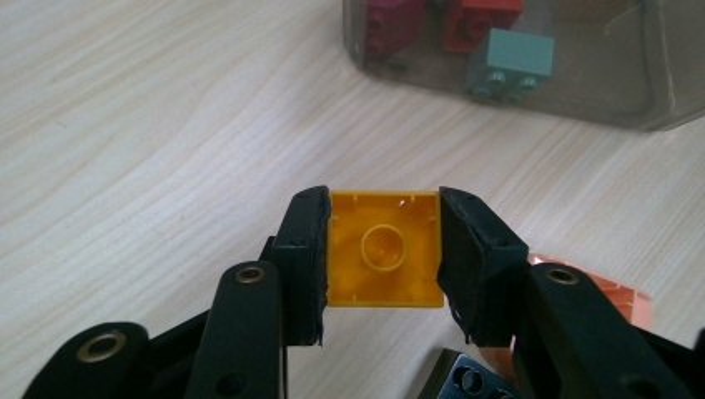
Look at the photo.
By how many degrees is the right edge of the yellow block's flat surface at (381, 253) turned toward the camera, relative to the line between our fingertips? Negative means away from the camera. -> 0
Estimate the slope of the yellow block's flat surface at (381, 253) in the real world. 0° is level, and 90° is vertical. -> 8 degrees
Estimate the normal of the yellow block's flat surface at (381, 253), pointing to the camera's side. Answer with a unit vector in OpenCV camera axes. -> x=0.00, y=-0.20, z=-0.98
